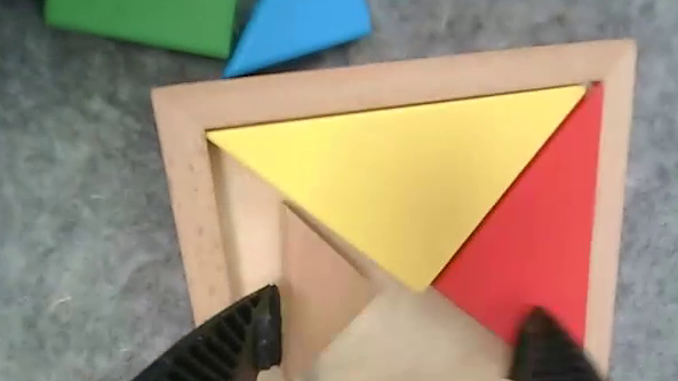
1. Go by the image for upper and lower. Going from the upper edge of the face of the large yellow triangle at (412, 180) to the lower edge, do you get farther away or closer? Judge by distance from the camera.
farther away
